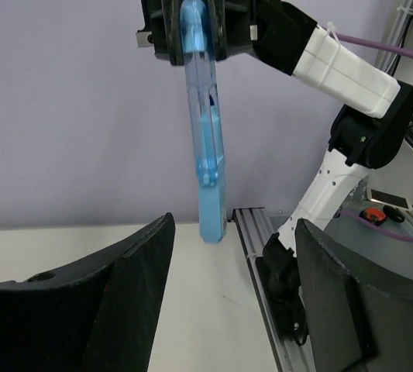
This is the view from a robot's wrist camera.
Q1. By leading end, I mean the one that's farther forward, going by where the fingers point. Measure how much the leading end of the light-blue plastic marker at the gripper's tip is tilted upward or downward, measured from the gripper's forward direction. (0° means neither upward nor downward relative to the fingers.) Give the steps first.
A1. Ends: upper column 193, row 0; lower column 217, row 242
Axis, lower to upper (right, down, forward): (-0.10, -0.93, -0.34)
Fingers: (0.10, -0.77, 0.63)
Result: Up by 61°.

